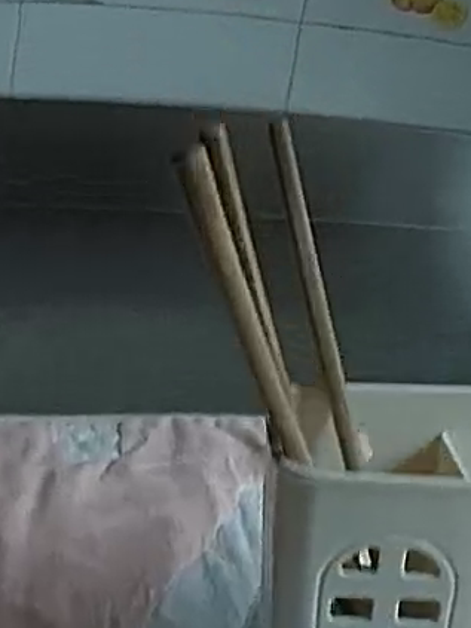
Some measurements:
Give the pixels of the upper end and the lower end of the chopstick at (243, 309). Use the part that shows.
(188, 152) and (304, 465)
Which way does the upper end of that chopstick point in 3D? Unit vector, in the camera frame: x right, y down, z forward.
[-0.33, -0.84, -0.44]
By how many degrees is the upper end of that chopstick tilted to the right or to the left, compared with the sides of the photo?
To the left by 20 degrees
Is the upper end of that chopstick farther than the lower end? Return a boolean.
False
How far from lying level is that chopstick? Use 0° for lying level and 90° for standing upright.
65 degrees
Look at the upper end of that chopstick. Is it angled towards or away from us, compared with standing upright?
Towards us
